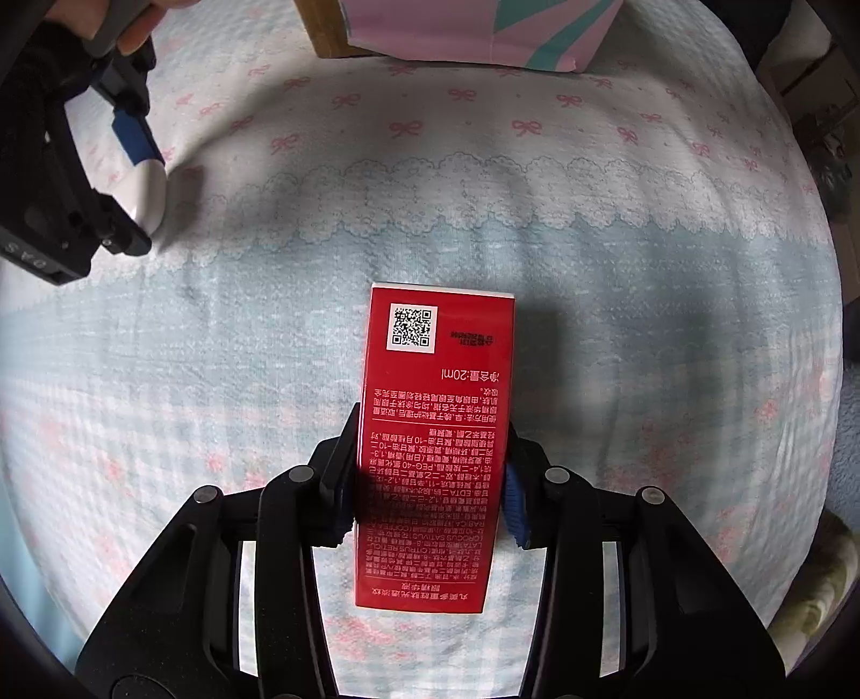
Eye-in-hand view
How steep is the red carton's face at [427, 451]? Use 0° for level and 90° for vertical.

6°

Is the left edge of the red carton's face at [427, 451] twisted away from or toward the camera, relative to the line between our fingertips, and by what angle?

0°

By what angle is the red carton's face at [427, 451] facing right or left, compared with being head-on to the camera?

1° right

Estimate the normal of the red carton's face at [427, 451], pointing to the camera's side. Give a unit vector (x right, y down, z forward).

(0.02, -0.15, -0.99)

